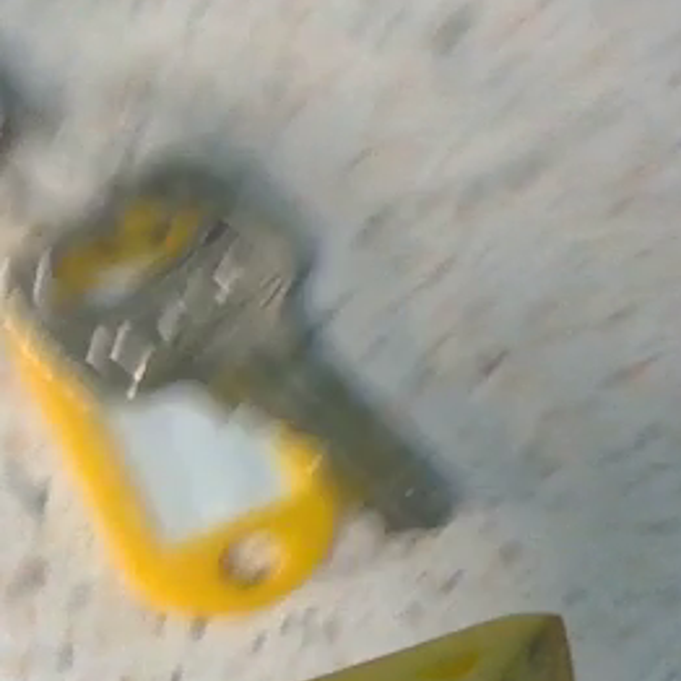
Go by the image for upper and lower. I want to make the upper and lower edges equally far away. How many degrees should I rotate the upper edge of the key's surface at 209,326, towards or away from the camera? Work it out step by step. Normal (right, down, forward): (0.11, 0.14, -0.98)
Result: Turn it away from the camera by 8°.
